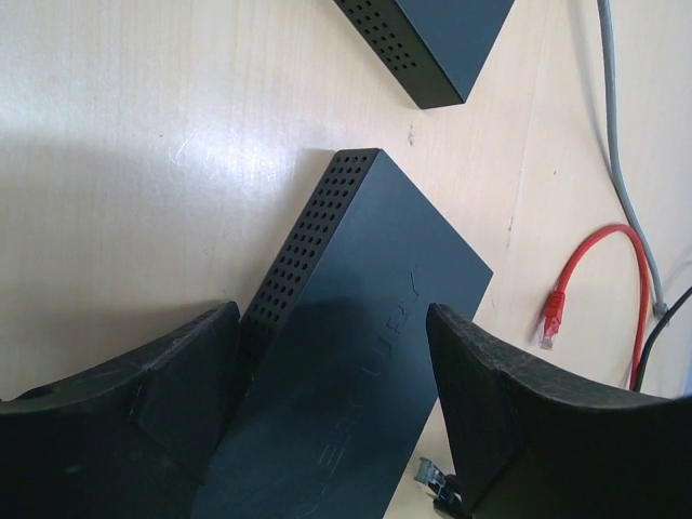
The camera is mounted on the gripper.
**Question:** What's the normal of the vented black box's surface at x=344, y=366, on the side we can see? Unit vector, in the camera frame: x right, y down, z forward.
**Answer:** [0.60, 0.13, -0.79]

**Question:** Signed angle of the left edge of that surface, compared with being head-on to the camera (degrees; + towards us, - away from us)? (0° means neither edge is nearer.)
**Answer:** 39

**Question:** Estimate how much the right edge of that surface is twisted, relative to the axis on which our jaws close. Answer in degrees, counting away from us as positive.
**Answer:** 37

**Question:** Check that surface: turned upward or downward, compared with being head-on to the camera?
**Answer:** Down.

